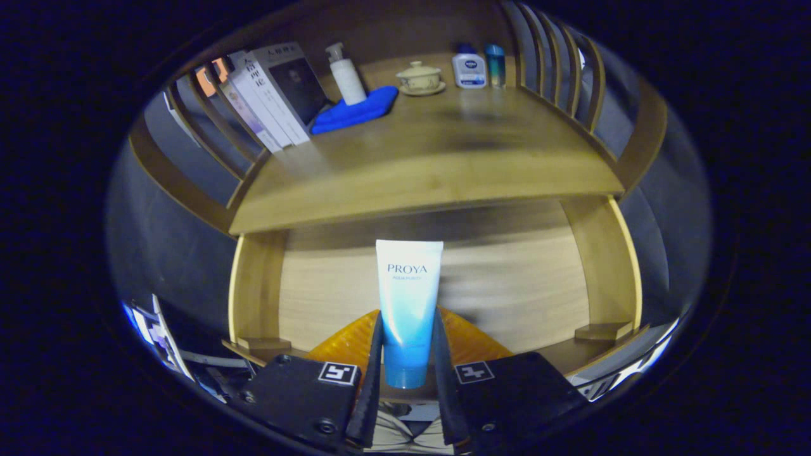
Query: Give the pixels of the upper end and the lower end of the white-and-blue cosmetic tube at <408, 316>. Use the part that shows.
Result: <411, 241> and <405, 388>
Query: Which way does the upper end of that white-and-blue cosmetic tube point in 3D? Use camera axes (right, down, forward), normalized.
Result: (0.04, -1.00, 0.09)
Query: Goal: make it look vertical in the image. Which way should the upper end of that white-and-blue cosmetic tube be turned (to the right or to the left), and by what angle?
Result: Turn it 2° to the left
